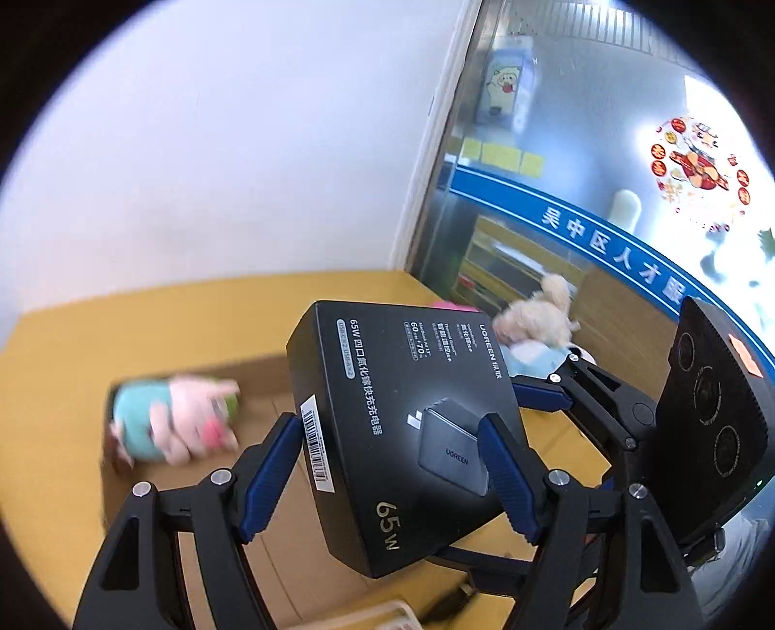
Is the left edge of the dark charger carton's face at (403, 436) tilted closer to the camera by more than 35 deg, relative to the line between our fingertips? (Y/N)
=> N
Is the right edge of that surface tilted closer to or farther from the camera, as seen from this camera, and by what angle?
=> farther by 27 deg
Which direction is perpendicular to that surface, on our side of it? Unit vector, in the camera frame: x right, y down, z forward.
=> x=0.40, y=-0.46, z=-0.79
